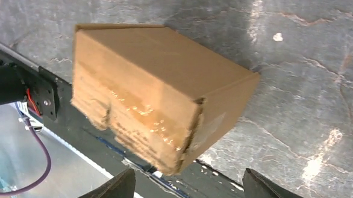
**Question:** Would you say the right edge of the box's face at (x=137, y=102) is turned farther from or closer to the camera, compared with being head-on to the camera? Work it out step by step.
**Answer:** Normal (right, down, forward): [-0.57, 0.19, -0.80]
Result: Closer to the camera.

